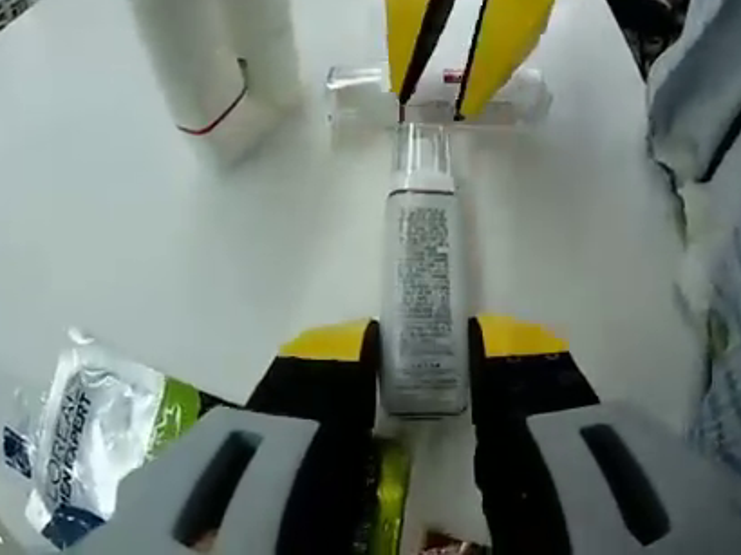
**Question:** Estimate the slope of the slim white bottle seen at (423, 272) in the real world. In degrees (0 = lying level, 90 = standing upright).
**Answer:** 2°

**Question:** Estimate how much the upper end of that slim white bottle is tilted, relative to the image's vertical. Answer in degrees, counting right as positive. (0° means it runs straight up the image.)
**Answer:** -1

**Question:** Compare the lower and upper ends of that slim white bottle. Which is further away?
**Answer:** Upper

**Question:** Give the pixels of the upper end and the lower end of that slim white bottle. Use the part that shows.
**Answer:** (421, 123) and (424, 418)

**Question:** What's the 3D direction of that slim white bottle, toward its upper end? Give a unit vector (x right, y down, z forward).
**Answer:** [0.07, -0.91, 0.41]

